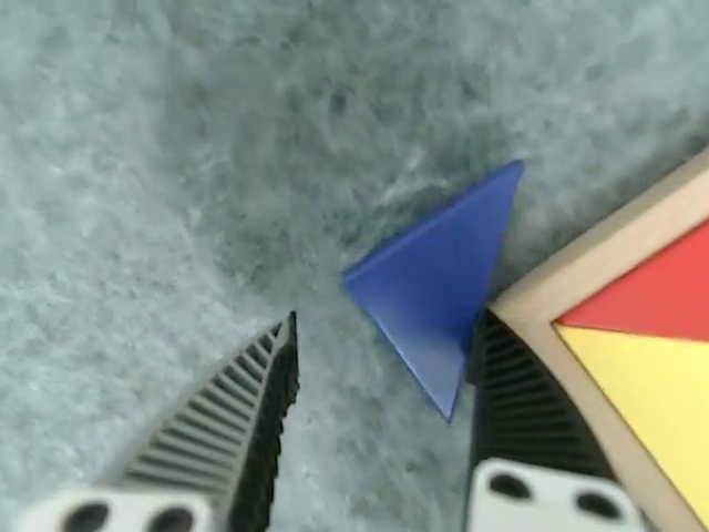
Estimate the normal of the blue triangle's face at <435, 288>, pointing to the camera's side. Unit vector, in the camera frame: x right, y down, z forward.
[0.06, 0.23, -0.97]
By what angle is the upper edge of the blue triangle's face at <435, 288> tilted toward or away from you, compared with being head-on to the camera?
16° toward
